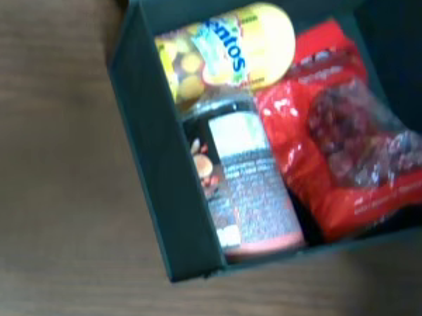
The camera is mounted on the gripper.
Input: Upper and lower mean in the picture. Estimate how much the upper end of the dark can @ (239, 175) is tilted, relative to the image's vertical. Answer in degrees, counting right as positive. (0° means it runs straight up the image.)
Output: -18
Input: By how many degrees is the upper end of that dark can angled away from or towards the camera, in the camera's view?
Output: Away from the camera by 7 deg.
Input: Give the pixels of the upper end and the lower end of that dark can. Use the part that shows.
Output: (213, 96) and (264, 255)
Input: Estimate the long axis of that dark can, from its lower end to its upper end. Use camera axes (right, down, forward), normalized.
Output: (-0.30, -0.94, 0.17)
